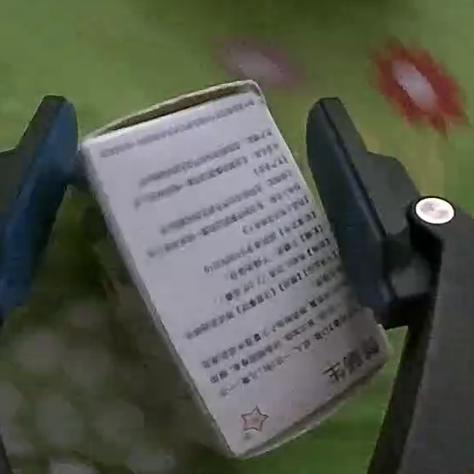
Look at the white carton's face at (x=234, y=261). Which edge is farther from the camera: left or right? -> right
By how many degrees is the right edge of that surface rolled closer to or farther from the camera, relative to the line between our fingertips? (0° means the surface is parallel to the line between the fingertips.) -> 15 deg farther
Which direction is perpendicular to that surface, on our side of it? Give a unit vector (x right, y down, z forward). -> (0.36, -0.20, -0.91)
